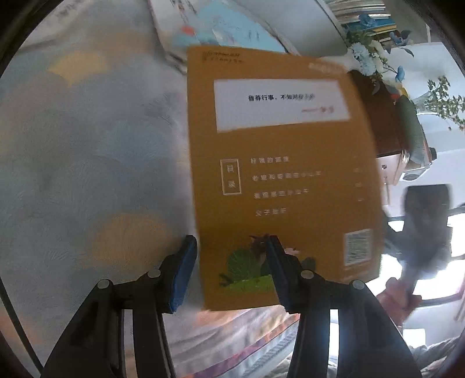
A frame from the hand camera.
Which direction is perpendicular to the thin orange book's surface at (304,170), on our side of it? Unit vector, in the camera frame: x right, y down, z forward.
[-0.03, -0.07, -1.00]
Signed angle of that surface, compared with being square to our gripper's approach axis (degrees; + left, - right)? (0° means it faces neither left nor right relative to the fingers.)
3
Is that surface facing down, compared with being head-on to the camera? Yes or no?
no
